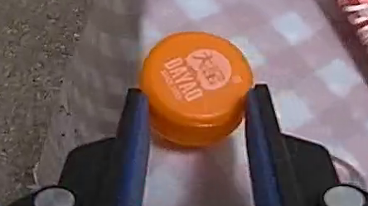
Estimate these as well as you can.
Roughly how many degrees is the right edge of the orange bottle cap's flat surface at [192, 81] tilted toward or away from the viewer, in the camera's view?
5 deg away from the viewer
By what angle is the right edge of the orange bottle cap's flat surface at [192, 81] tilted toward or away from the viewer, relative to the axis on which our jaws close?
3 deg away from the viewer
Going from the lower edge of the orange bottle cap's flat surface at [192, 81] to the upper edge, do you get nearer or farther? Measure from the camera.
Farther
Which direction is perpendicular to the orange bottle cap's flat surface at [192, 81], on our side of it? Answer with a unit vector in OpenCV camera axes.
[0.06, -0.50, -0.86]
